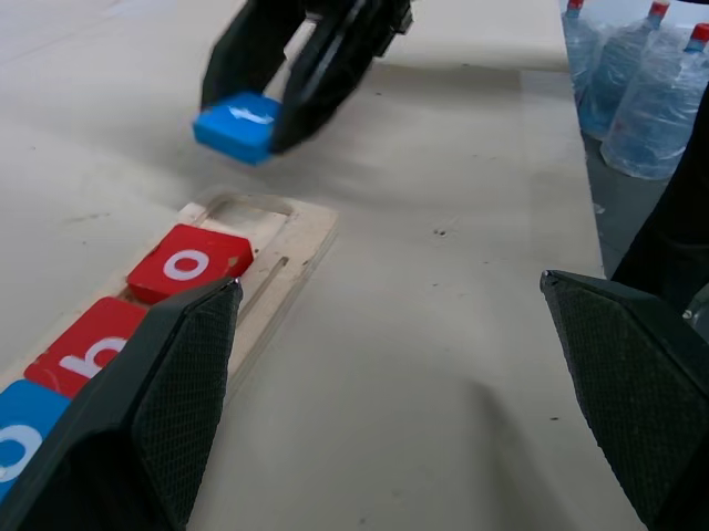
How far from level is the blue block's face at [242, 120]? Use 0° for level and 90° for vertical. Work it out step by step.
Normal (right, down, forward): x=0.04, y=-0.62, z=-0.78
Up: x=0.01, y=-0.72, z=-0.69
Result: 8 degrees
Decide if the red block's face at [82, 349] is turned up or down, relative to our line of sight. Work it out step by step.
Normal (right, down, forward): x=0.00, y=-0.76, z=-0.65
Result: Up
